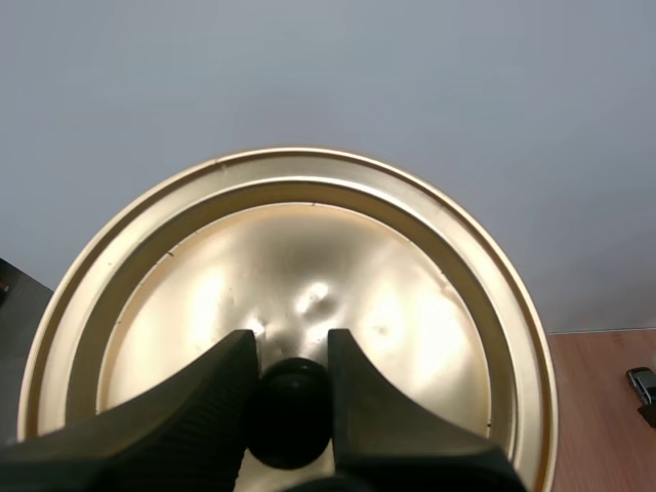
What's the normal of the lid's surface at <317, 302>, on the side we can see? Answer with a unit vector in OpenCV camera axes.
[-0.04, -0.19, -0.98]
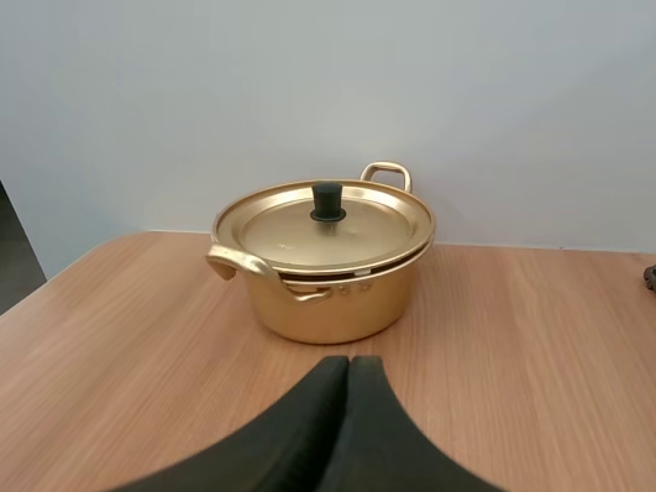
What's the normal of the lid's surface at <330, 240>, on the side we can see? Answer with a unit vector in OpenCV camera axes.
[-0.04, -0.89, -0.45]
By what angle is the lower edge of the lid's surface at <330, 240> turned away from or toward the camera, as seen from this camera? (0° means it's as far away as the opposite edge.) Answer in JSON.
{"direction": "toward", "degrees": 64}
